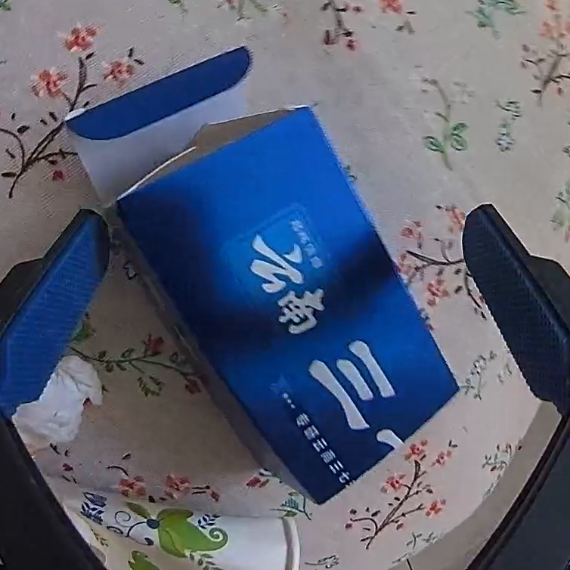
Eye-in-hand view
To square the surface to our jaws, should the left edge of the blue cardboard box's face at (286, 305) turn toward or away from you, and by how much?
Turn it away from me by 18°
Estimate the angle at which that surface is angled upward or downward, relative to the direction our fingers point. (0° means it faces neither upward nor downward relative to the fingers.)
Upward by 30°
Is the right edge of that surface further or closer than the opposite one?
Further
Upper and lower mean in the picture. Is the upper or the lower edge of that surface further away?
The lower edge
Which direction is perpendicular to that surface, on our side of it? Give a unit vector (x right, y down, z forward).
[0.31, 0.15, -0.94]
